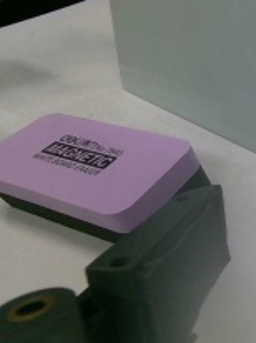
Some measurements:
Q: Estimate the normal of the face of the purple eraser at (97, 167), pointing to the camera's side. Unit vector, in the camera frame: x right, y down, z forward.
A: x=-0.46, y=-0.70, z=-0.54
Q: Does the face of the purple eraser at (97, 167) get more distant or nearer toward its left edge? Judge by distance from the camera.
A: more distant
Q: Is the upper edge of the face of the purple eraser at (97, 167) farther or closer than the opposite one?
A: farther
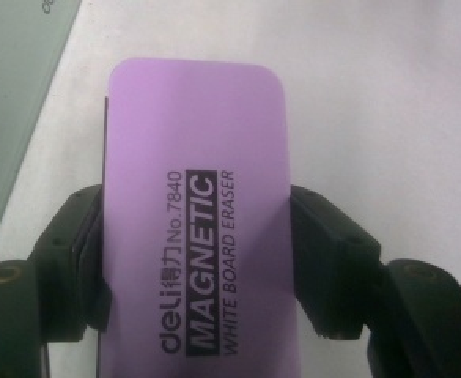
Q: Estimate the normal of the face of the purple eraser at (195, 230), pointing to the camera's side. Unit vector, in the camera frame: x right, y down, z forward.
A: x=0.31, y=-0.18, z=-0.93
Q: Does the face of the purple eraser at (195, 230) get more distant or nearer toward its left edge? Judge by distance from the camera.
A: nearer
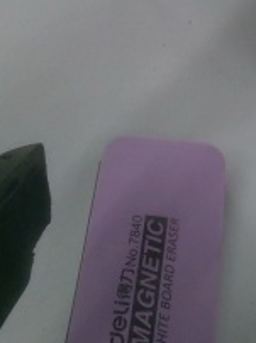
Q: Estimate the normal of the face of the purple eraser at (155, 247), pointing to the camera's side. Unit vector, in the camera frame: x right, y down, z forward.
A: x=-0.10, y=-0.31, z=-0.95
